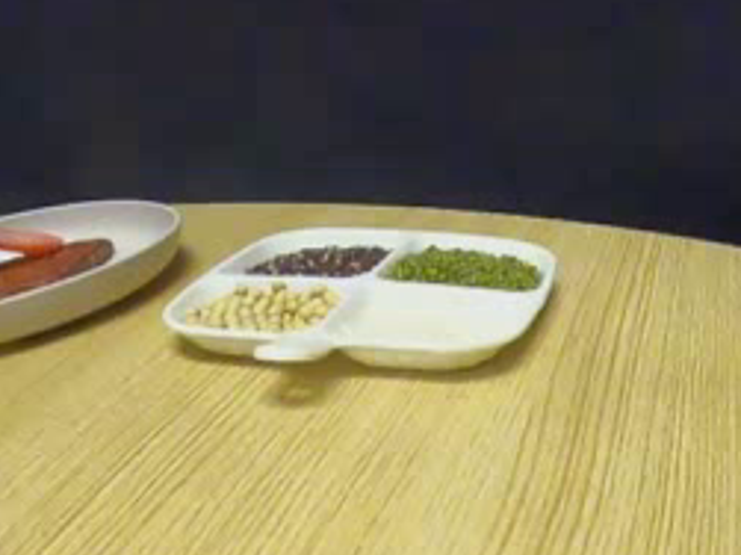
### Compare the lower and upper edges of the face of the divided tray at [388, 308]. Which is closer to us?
lower

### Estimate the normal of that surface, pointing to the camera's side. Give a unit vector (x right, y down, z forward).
(-0.06, -0.93, -0.38)

